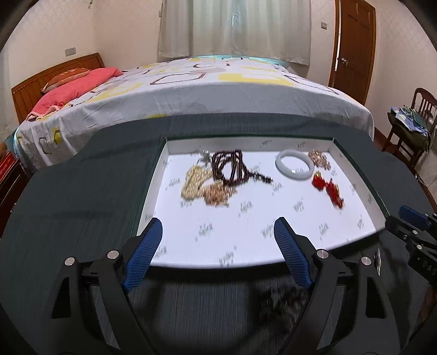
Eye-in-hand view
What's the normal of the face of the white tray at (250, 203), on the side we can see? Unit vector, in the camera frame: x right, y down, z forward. x=-0.01, y=-0.71, z=-0.70
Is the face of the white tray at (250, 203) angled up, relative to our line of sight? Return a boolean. True
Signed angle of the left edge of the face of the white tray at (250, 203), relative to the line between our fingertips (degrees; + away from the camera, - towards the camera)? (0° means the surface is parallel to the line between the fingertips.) 1
